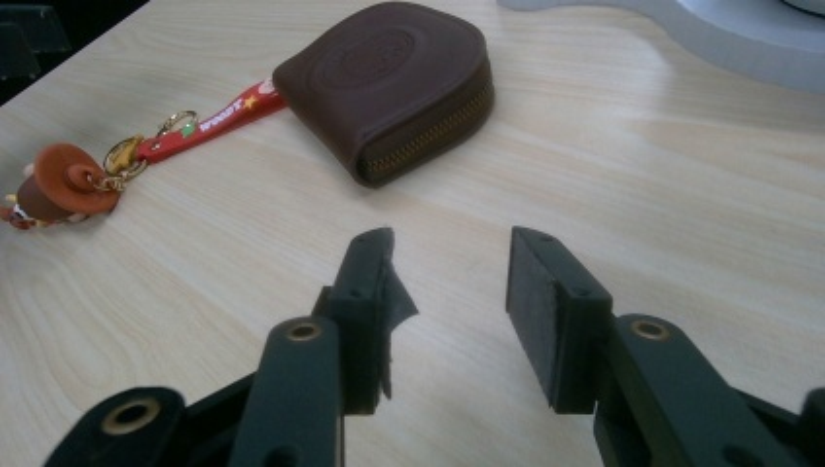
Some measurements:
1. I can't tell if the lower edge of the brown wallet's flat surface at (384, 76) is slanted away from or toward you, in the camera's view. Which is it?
toward me
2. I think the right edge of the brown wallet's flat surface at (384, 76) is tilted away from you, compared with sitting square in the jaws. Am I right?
no
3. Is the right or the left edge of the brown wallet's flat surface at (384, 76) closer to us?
the right edge
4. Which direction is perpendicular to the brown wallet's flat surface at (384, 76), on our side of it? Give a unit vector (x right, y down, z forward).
x=-0.30, y=-0.56, z=-0.77
